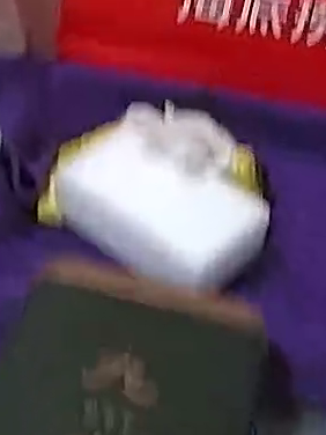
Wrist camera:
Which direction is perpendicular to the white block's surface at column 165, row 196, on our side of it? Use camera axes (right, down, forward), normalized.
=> x=0.10, y=-0.66, z=-0.74
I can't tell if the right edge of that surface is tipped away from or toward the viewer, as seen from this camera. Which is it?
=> Away
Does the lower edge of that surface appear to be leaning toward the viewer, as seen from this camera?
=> Yes
